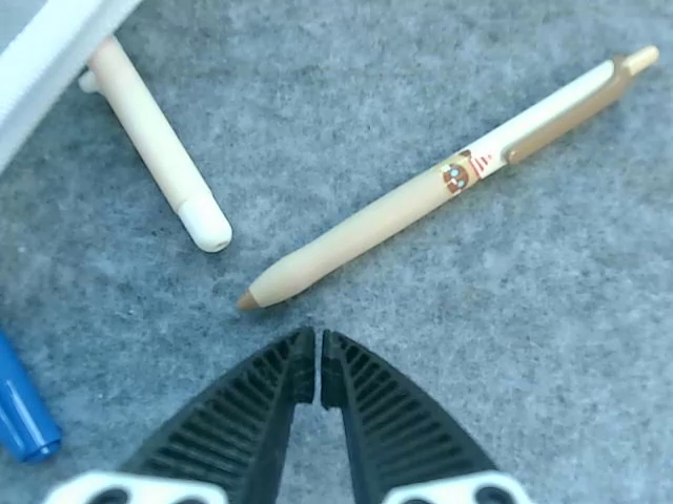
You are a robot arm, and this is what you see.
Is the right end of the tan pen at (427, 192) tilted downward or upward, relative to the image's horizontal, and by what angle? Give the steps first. Ends: right (659, 51); left (239, 307)
Result: upward by 31°
